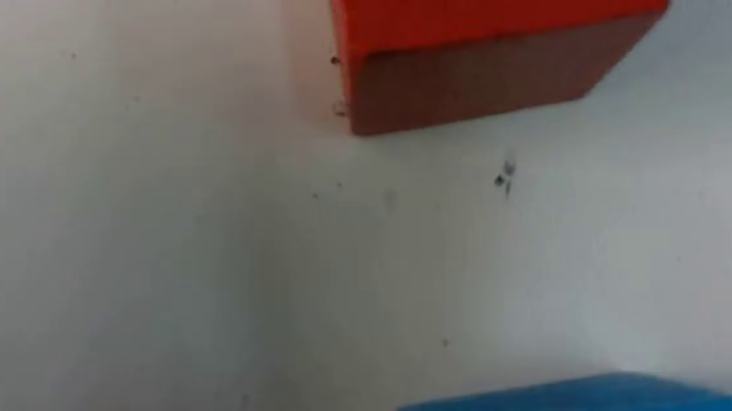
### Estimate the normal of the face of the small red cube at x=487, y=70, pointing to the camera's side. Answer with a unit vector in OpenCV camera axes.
(0.13, 0.98, -0.18)

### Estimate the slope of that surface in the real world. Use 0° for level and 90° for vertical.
89 degrees.

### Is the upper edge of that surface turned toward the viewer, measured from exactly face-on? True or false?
True.

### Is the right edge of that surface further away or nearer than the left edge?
Further away.

